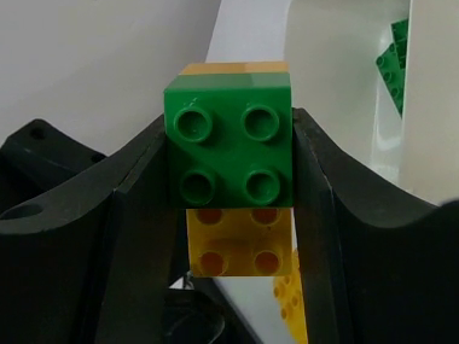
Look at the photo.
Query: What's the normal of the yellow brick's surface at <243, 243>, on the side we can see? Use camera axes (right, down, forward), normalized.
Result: (-0.10, 0.40, -0.91)
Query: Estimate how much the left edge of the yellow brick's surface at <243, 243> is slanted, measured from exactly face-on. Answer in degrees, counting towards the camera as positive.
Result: -5
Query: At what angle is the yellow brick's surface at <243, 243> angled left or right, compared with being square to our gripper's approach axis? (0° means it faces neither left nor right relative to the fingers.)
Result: Left by 4°.
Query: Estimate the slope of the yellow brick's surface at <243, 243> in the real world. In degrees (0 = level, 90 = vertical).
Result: 62°.
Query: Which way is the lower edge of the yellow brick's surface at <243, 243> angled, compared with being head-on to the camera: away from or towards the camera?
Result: Away from the camera.
